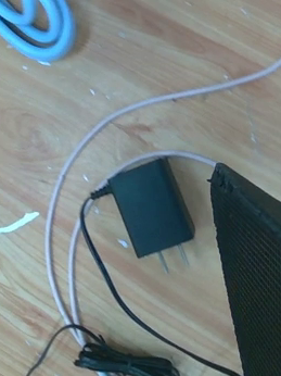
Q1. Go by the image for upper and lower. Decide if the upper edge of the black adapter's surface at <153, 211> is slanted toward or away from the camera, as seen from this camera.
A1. Toward the camera.

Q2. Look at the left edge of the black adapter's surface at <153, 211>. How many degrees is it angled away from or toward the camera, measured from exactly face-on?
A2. Away from the camera by 6 degrees.

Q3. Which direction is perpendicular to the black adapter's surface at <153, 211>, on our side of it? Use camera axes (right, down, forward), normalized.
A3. x=-0.13, y=0.12, z=-0.98

